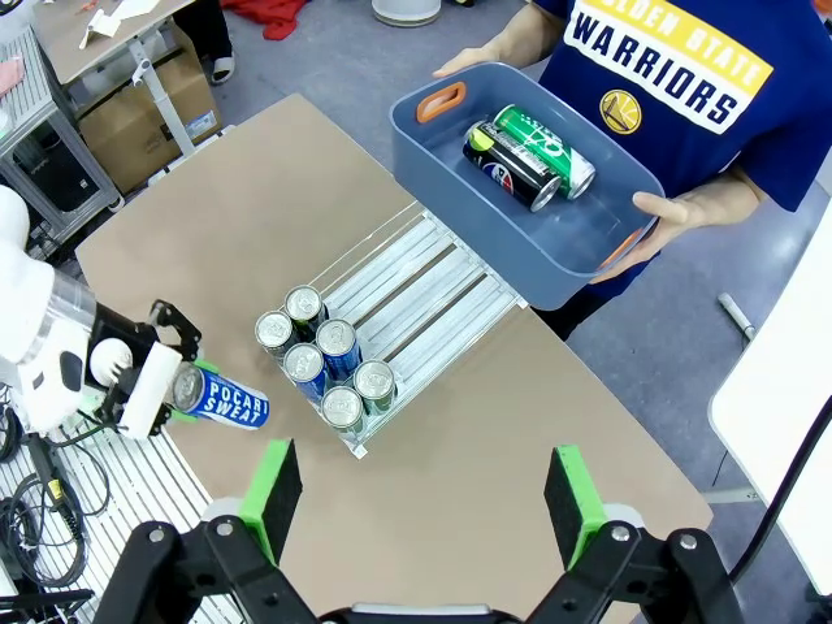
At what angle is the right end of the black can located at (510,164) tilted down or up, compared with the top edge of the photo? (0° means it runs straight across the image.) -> 39 degrees down
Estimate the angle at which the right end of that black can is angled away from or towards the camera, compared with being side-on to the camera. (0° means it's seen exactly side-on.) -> 17 degrees towards
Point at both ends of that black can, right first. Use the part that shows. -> (550,198) and (468,131)
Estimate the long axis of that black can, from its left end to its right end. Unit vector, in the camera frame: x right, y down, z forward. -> (0.68, 0.69, -0.23)
